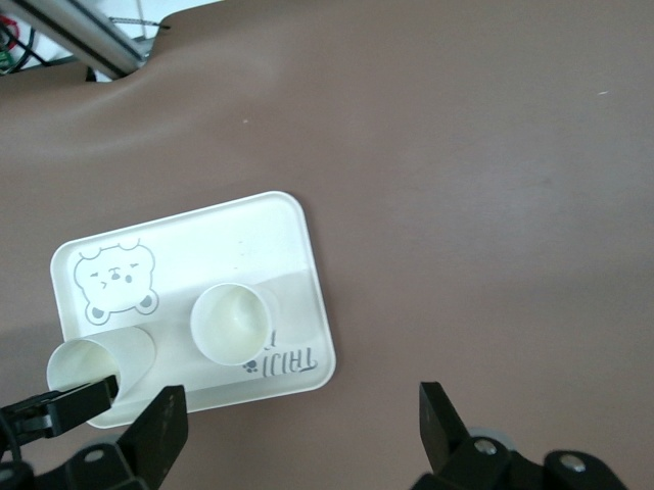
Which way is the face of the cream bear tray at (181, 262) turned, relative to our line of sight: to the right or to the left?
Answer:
Left
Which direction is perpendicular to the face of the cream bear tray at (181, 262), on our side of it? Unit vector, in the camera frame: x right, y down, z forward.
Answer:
[-0.12, -0.01, -0.99]
